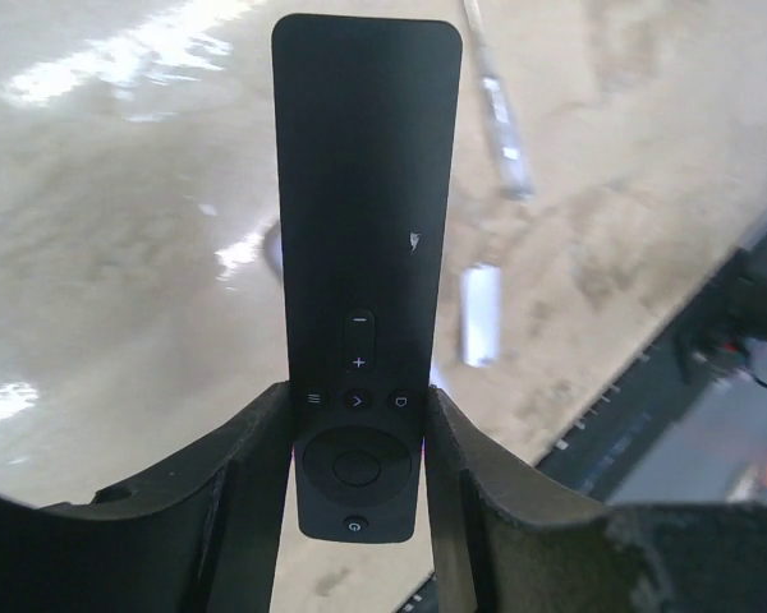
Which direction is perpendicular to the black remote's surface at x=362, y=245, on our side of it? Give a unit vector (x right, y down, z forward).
x=-0.03, y=0.43, z=-0.90

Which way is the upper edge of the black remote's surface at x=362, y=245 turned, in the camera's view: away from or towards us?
towards

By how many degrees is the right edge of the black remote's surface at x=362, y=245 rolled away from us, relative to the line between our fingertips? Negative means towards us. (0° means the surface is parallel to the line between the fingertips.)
-2

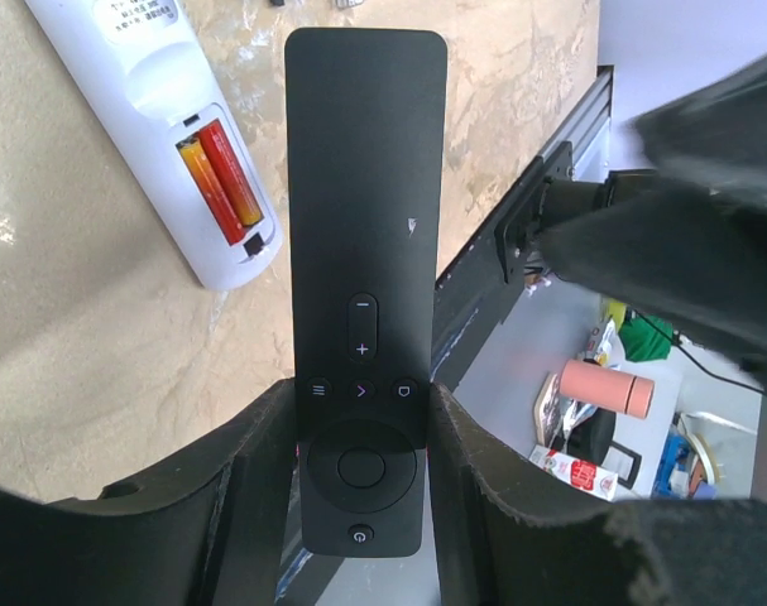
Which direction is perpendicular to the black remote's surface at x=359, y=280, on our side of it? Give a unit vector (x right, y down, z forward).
x=-0.01, y=0.28, z=-0.96

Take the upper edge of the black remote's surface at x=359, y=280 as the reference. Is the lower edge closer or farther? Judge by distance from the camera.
farther

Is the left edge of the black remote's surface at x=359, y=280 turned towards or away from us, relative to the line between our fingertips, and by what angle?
away by 1°

